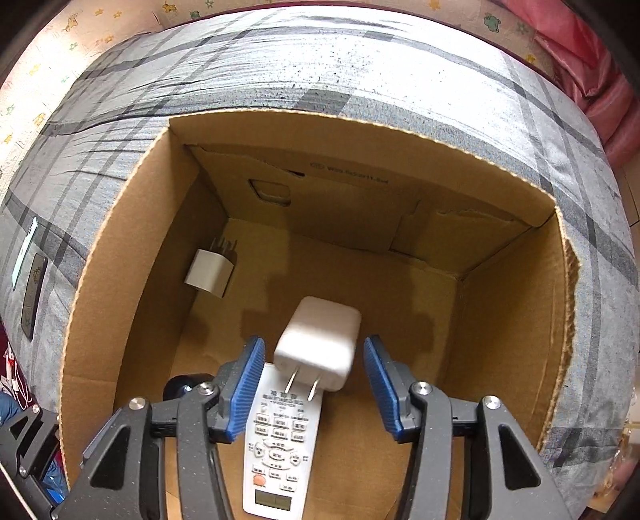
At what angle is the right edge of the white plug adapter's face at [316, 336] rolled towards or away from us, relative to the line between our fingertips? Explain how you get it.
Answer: Normal (right, down, forward): (0.05, -0.86, -0.50)
Line between the fingertips: (1.00, 0.00, 0.02)
Result: 2° away from us.
